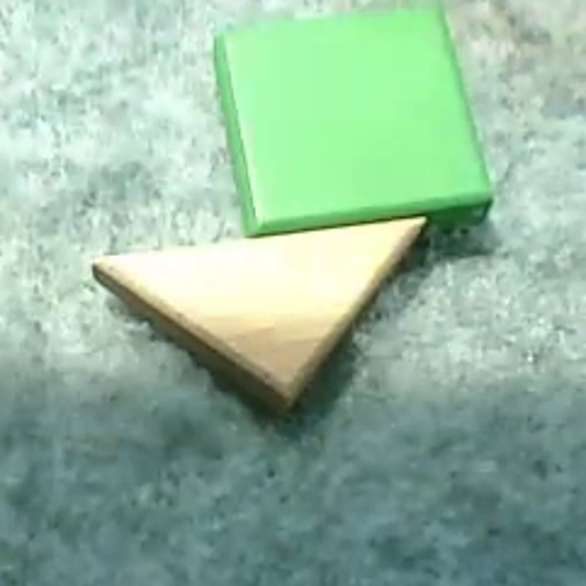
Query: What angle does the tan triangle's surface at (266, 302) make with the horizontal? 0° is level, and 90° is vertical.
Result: 1°.
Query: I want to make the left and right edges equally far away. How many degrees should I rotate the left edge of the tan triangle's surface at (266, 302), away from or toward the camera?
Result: Turn it away from the camera by 5°.
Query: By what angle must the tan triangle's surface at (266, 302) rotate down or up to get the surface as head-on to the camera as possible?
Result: Turn it down by 24°.
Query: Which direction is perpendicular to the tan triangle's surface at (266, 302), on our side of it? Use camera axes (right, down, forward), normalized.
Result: [0.11, -0.42, -0.90]
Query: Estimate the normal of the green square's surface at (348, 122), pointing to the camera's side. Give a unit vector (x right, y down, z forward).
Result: [0.09, -0.41, -0.91]
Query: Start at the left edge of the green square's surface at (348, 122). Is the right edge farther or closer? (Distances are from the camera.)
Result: Farther.
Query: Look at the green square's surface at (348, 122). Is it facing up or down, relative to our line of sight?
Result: Up.
